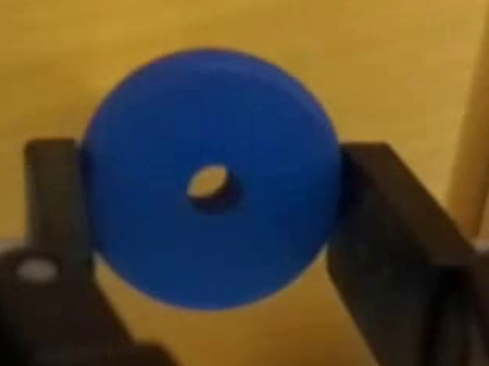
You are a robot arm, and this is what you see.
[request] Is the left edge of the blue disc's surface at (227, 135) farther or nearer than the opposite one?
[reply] nearer
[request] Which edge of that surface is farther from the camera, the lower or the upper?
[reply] lower
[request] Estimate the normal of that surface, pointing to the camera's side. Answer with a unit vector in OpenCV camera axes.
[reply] x=0.16, y=0.34, z=-0.93
